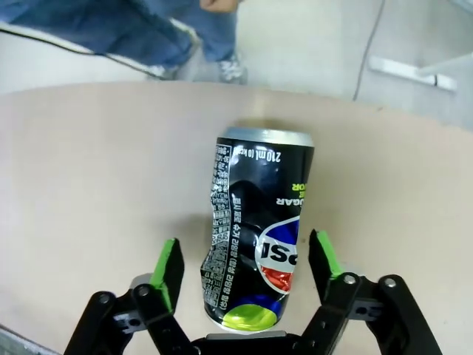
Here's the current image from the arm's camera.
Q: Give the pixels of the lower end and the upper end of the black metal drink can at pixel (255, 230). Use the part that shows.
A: (237, 331) and (270, 127)
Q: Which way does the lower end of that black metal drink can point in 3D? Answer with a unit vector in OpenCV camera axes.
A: (-0.13, 0.98, 0.17)
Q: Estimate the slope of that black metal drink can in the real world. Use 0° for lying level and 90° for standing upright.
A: 0°
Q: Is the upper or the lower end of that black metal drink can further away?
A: Lower
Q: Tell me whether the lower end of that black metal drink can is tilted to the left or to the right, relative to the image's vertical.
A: Left
